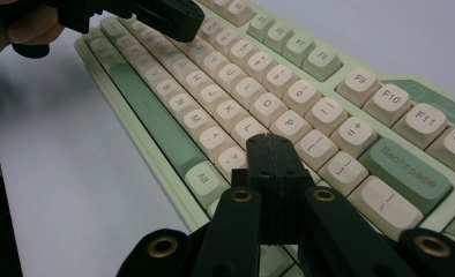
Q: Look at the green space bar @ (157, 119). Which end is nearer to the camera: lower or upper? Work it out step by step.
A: Ends: lower (195, 168); upper (115, 64)
Axis, upper to lower (right, down, forward): [0.59, 0.62, -0.53]
Result: lower
